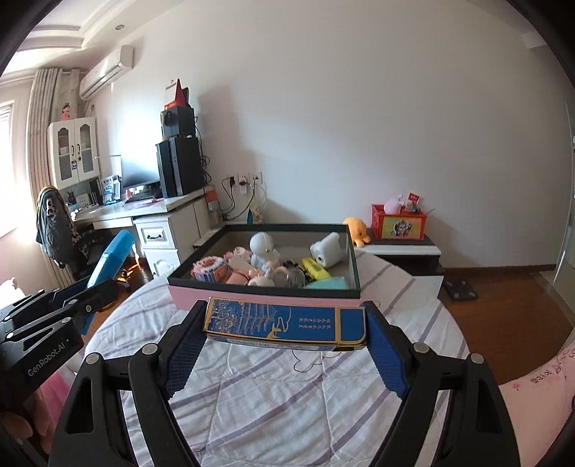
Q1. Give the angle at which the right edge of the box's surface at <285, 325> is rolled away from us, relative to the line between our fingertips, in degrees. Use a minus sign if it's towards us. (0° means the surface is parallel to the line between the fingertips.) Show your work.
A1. Normal (right, down, forward): (0.00, -0.69, -0.72)
Line between the fingertips: (1.00, 0.00, 0.02)
Result: -1

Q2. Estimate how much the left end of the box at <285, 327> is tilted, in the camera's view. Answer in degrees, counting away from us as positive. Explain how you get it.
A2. Ends: left <204, 318>; right <365, 328>
Axis, right to left (right, down, forward): (-1.00, -0.05, 0.04)
Result: 2

